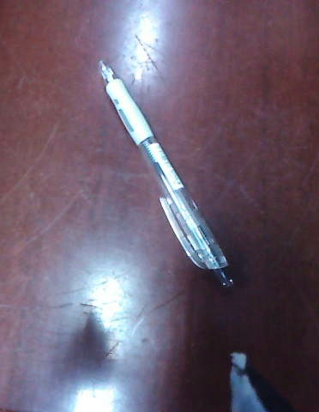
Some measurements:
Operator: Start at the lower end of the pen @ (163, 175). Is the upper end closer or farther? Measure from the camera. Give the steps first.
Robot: Ends: upper (101, 60); lower (224, 288)
Axis, lower to upper (right, down, forward): [-0.46, -0.87, 0.18]
Result: Farther.
